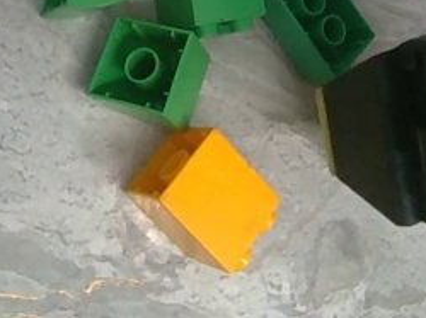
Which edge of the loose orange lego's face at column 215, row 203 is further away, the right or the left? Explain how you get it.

Normal (right, down, forward): x=0.49, y=0.07, z=-0.87
Result: The right edge.

